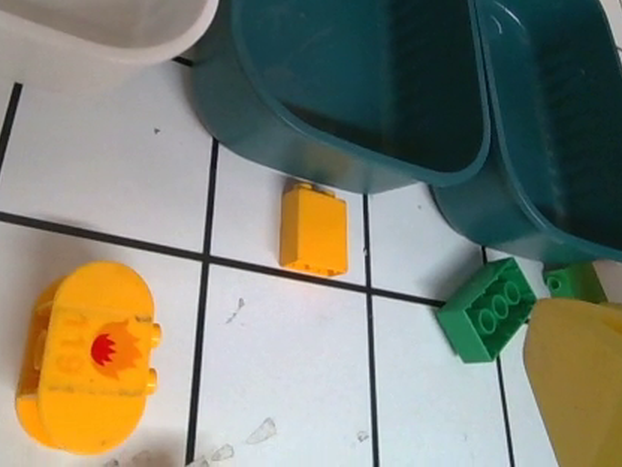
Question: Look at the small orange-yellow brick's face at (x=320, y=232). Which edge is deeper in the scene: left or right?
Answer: The right edge

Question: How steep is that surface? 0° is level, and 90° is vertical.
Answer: 1 degree

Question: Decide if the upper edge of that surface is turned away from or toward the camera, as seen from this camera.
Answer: Away from the camera

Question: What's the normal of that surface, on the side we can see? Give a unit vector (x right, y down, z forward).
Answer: (0.59, -0.21, -0.78)

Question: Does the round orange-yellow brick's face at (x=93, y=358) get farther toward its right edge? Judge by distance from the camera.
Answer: Yes

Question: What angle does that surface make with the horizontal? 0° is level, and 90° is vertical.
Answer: 1 degree

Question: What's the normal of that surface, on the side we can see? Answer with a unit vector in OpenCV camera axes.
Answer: (0.59, -0.20, -0.78)

